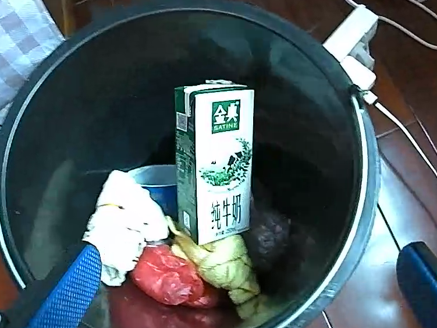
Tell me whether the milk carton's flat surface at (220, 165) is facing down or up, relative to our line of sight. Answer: Down.
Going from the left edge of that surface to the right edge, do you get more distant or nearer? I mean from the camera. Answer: More distant.
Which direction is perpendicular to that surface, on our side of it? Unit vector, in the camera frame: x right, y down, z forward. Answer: [0.38, 0.26, -0.89]
